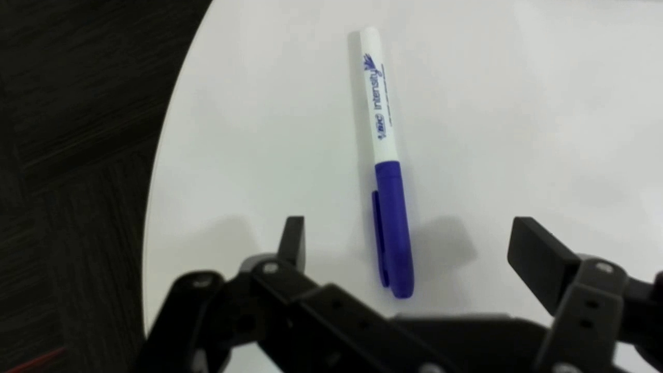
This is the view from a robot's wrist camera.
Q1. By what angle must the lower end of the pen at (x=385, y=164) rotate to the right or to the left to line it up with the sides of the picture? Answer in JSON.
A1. {"turn": "left", "degrees": 6}

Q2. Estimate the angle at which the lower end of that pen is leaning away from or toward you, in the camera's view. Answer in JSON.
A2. {"direction": "toward", "degrees": 11}

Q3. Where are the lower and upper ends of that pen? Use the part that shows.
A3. (x=400, y=298) and (x=370, y=27)

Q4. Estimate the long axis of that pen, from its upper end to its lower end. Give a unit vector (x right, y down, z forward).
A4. x=0.09, y=0.99, z=-0.13

